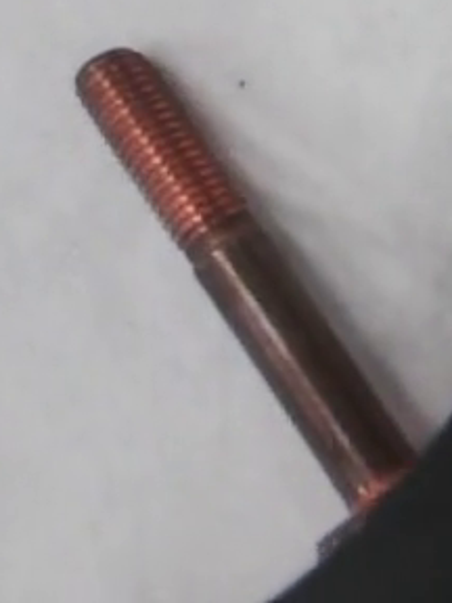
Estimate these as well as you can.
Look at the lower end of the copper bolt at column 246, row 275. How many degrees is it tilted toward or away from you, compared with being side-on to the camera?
toward me by 10 degrees
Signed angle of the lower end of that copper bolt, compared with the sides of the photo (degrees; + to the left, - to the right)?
-34
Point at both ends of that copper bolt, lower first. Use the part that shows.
column 390, row 492 and column 98, row 55
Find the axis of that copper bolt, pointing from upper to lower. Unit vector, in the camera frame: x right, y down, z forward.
(0.54, 0.83, -0.15)
